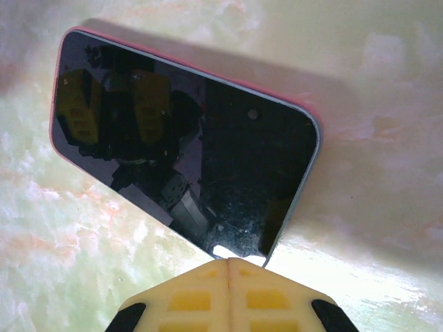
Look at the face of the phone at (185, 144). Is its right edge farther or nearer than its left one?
Nearer

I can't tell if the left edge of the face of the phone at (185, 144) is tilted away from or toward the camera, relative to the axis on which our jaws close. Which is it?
Away

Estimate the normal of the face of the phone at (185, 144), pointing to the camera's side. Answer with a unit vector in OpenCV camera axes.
x=-0.46, y=0.15, z=-0.87

